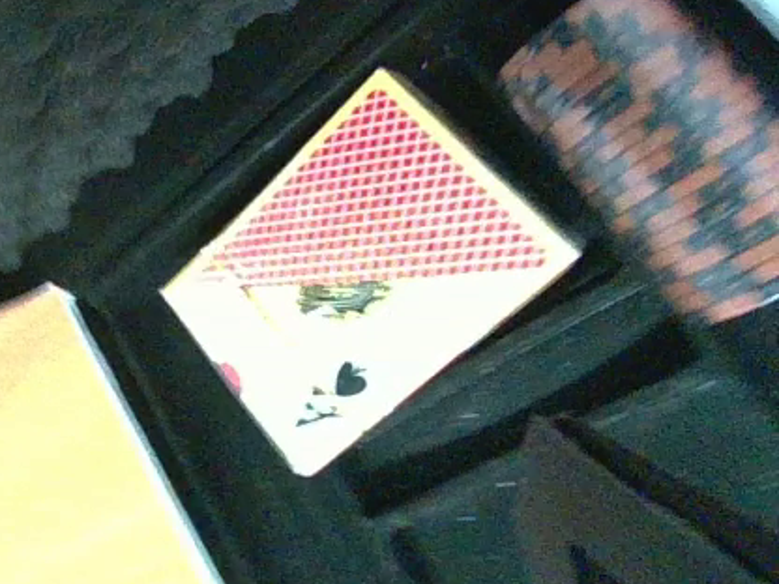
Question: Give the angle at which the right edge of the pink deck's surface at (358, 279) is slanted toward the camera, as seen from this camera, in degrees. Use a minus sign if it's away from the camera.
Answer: 18

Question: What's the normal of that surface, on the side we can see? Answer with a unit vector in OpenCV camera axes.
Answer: (-0.27, 0.13, -0.95)

